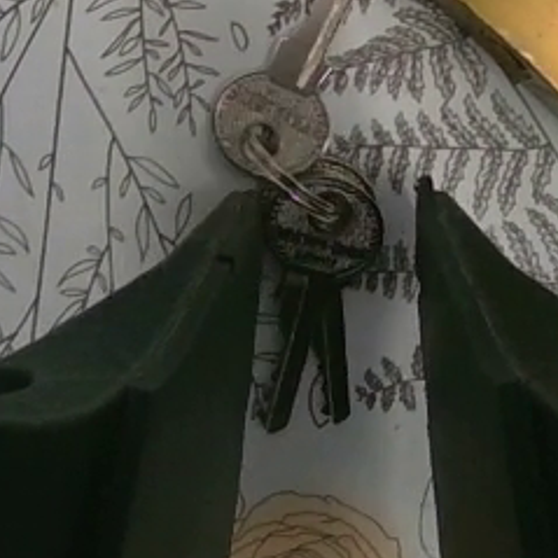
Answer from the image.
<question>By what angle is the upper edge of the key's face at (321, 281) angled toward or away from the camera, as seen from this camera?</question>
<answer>13° toward</answer>
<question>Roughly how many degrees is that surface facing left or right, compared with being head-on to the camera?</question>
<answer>4° right</answer>
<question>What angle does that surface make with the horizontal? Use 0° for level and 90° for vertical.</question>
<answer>2°</answer>
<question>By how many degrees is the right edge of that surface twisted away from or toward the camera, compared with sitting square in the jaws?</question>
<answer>6° away</answer>
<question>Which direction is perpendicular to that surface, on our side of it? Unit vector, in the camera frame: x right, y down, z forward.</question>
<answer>[0.03, 0.23, -0.97]</answer>
